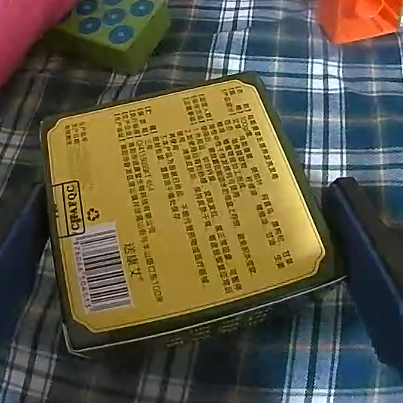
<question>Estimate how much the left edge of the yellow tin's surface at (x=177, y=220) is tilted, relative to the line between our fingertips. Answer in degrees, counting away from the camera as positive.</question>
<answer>2</answer>
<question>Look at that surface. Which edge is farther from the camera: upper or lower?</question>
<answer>upper</answer>
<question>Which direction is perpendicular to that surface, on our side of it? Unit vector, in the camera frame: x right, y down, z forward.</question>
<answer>x=-0.01, y=-0.40, z=-0.92</answer>
